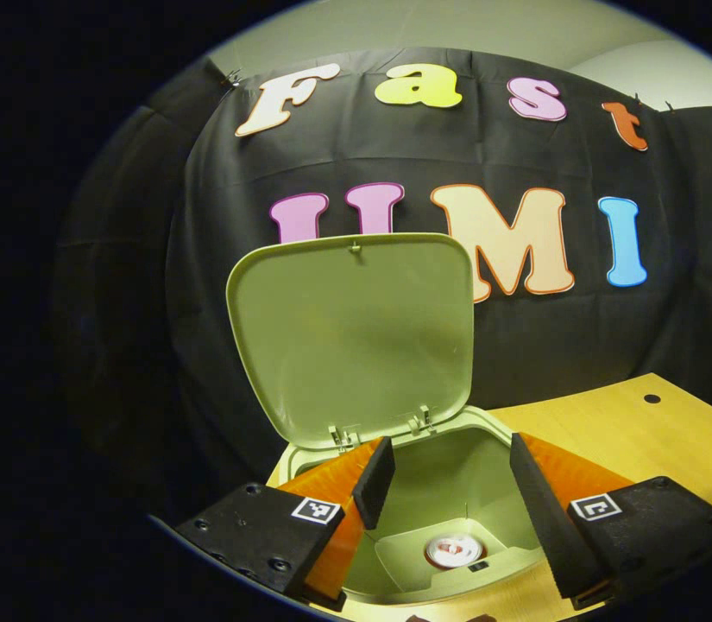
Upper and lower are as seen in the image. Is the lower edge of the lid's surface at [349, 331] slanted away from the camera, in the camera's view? Yes
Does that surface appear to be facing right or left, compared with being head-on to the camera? Right
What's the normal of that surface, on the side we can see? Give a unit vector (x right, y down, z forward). [0.17, 0.35, -0.92]
